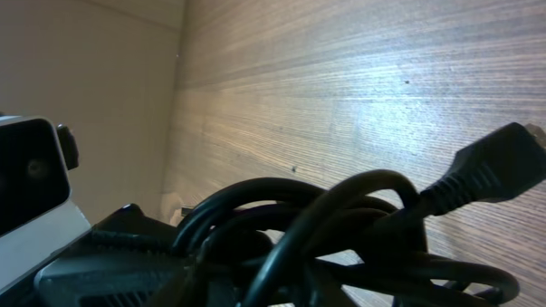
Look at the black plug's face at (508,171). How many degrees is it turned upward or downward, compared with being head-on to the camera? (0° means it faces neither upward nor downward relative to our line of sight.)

8° upward

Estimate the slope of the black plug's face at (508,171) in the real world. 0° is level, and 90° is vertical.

42°

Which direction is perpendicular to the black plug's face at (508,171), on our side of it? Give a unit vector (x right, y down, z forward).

[-0.19, -0.17, -0.97]

